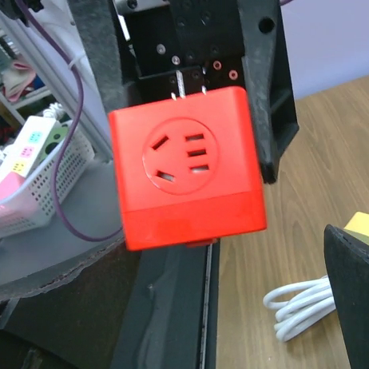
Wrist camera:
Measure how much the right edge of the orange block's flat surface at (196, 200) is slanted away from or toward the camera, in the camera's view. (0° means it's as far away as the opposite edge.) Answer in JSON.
{"direction": "toward", "degrees": 15}
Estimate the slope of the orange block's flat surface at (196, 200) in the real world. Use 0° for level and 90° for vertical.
46°
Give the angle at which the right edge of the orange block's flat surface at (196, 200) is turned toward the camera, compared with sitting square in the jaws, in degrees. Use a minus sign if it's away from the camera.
7
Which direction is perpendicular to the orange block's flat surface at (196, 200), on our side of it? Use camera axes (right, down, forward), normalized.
x=-0.30, y=-0.09, z=-0.95
